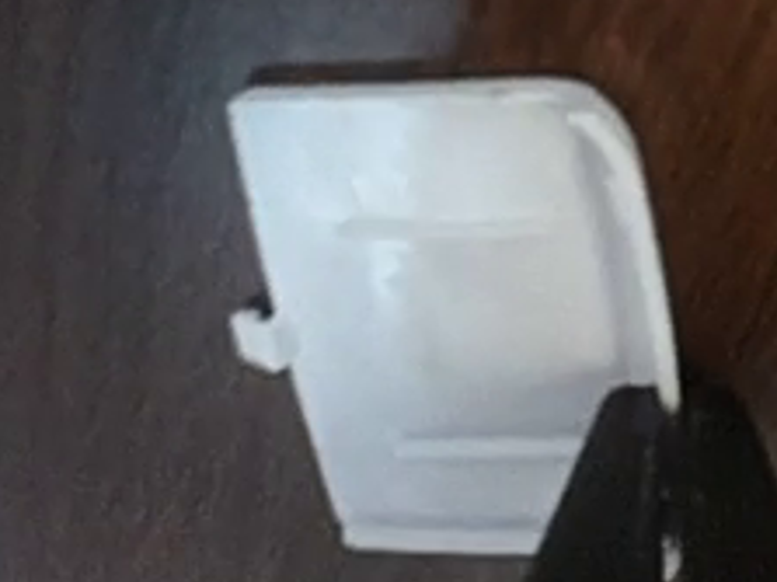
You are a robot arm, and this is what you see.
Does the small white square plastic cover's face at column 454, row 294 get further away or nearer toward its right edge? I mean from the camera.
nearer
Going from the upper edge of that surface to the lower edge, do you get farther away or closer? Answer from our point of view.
farther away
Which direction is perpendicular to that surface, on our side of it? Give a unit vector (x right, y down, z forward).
[-0.31, 0.52, -0.80]
